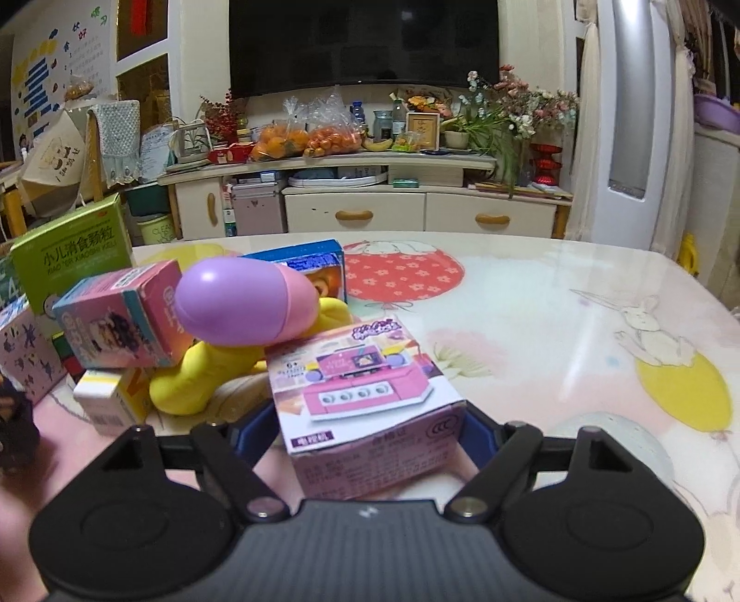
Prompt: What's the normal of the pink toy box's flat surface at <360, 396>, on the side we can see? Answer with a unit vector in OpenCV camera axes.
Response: x=0.01, y=-0.87, z=-0.50

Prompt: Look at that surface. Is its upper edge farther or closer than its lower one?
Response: farther

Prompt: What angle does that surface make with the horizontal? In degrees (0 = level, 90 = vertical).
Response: 2°

